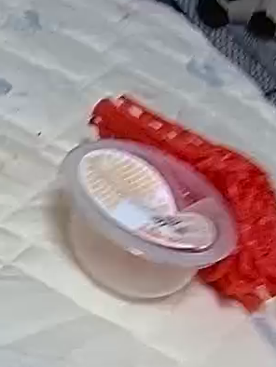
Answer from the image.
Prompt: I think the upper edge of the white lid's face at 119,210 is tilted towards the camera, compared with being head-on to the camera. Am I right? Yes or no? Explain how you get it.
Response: Normal (right, down, forward): (0.40, -0.80, -0.45)
Result: no

